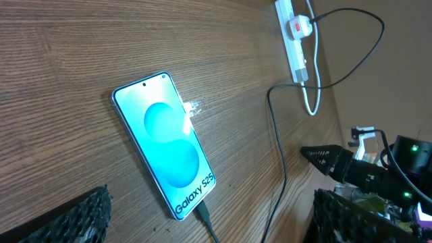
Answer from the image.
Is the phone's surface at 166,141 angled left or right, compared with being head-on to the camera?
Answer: Right.
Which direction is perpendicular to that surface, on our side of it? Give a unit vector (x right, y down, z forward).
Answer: (0.73, -0.13, -0.67)
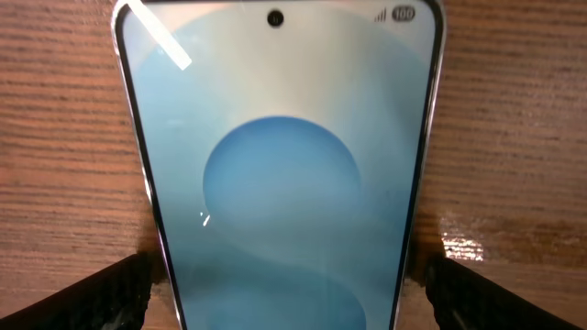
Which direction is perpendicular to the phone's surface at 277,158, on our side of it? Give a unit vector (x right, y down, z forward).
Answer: (0.00, 0.37, -0.93)
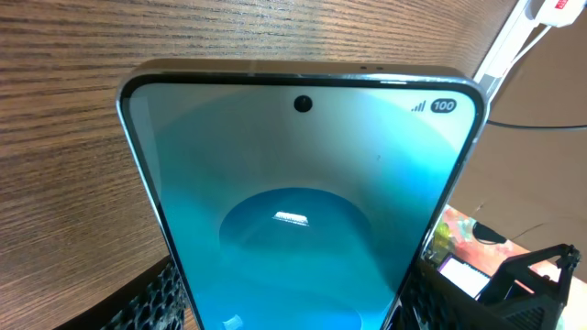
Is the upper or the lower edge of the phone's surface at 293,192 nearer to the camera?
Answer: Upper.
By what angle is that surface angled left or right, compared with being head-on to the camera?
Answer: 1 degree left.
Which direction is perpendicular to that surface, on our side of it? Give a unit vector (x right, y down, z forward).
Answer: (-0.02, 0.56, -0.83)
